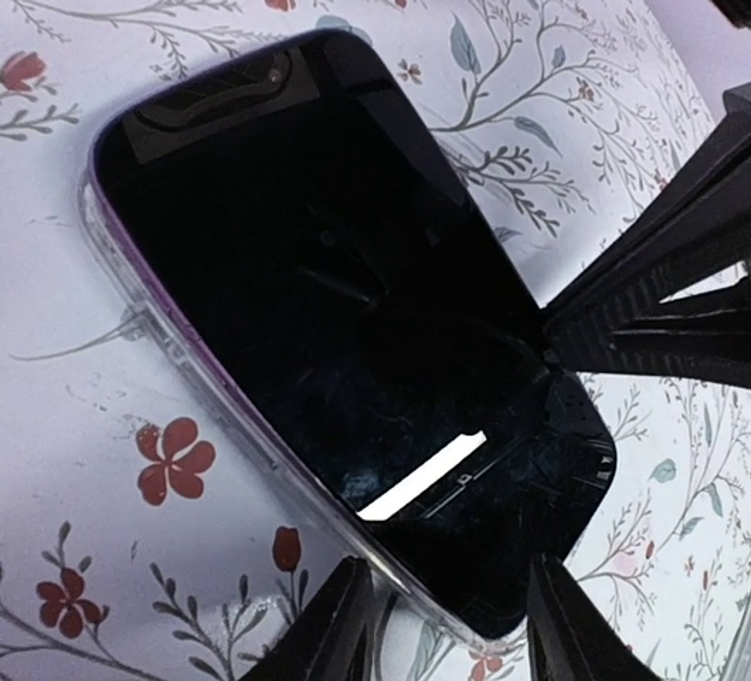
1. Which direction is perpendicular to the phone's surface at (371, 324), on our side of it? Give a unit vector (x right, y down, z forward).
(0.46, -0.14, -0.88)
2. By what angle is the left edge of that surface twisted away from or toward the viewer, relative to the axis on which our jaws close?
Toward the viewer by 36°
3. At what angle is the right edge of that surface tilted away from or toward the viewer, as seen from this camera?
Away from the viewer by 27°
